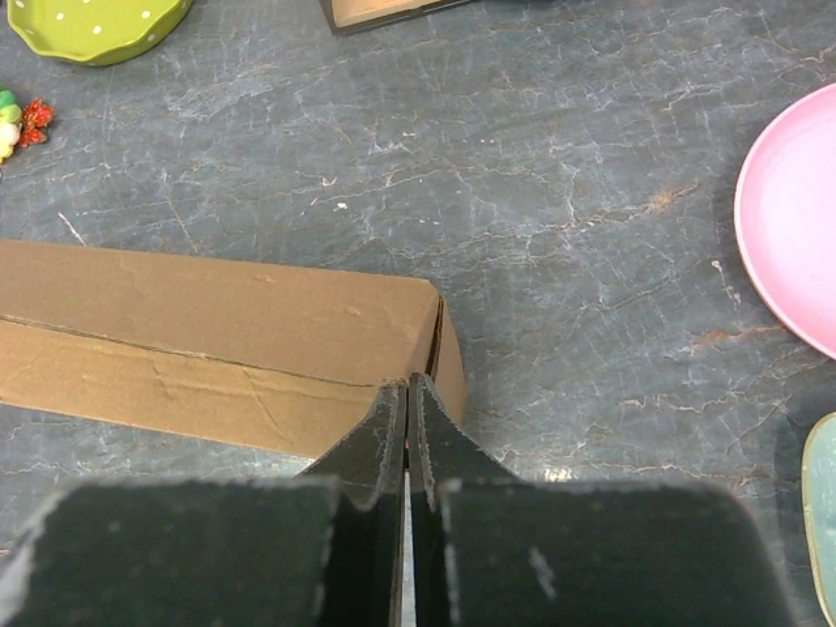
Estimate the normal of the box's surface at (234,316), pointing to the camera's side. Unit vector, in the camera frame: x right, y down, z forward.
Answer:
[-0.06, -0.69, -0.72]
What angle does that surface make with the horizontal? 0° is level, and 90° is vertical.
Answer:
31°
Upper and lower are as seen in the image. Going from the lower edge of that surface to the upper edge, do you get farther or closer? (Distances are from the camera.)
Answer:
farther
